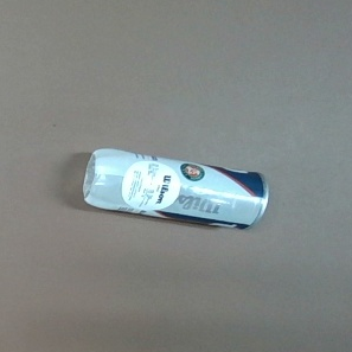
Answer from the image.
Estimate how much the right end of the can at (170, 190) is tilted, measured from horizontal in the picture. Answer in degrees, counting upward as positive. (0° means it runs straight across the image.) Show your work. Ends: right (266, 206); left (85, 175)
Result: -10
